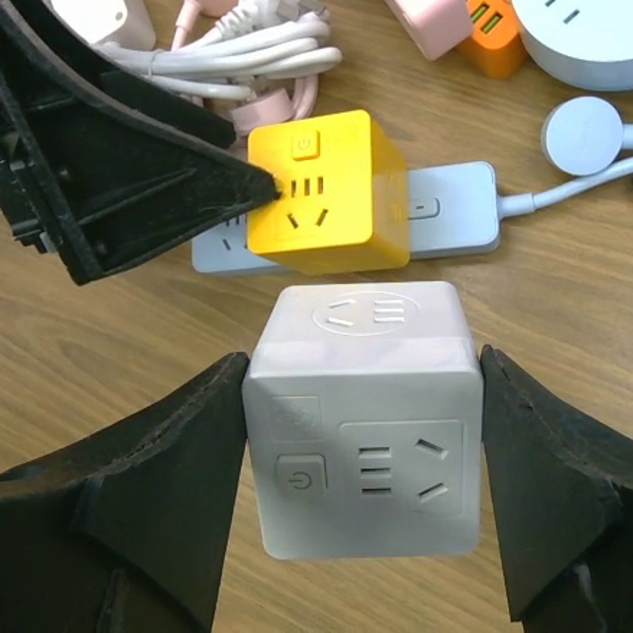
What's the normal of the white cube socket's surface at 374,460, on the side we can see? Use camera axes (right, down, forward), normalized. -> x=-0.13, y=0.34, z=-0.93
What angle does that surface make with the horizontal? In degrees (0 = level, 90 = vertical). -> 29°.
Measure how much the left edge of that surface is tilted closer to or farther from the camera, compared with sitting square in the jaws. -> Farther by 1°.
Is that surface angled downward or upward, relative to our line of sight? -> Down.
